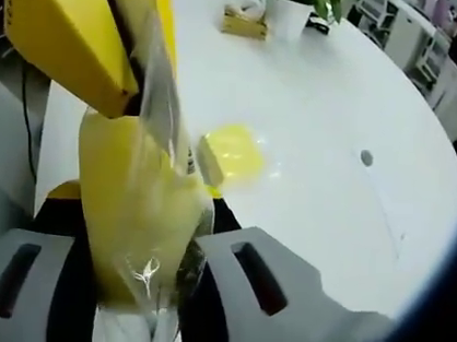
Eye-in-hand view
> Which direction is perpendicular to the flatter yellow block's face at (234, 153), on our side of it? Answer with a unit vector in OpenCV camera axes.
(0.28, -0.42, -0.86)
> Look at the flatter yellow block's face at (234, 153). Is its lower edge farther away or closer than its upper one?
Closer.
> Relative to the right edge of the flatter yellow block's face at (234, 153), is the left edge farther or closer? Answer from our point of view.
Closer.
